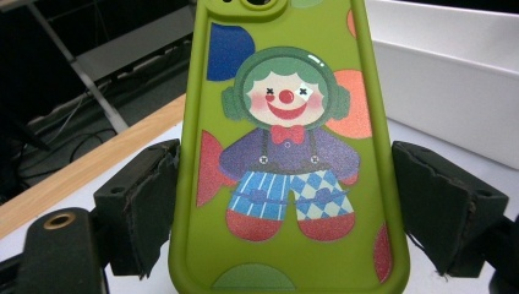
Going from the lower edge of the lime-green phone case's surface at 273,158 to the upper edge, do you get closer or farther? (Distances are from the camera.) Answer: Farther
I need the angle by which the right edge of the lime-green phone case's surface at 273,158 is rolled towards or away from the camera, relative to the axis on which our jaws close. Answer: Away by 1 degree
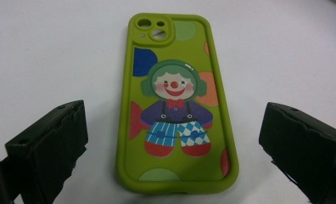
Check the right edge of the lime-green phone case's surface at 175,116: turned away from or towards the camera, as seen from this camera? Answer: Away
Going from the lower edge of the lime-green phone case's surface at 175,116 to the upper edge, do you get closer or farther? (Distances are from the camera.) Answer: Farther
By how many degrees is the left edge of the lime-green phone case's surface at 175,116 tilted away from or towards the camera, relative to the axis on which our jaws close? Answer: Towards by 3 degrees
